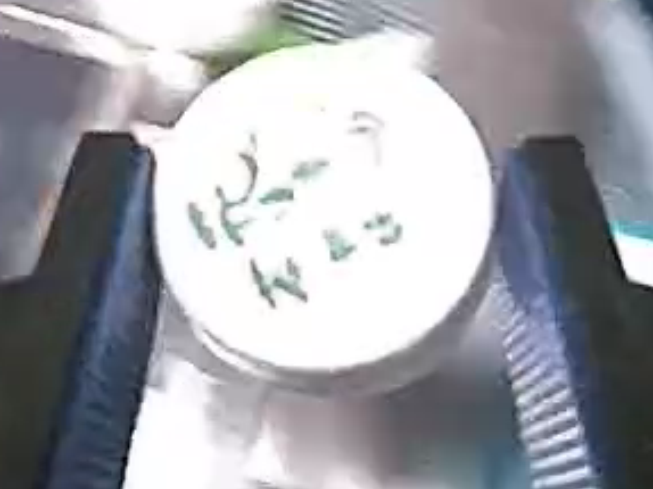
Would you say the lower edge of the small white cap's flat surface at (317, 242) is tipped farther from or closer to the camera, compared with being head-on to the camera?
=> Closer to the camera.
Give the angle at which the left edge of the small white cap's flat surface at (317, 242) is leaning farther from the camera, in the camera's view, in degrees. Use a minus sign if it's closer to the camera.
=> 7
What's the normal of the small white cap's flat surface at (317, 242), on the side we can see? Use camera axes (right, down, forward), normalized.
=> (-0.11, -0.19, -0.97)
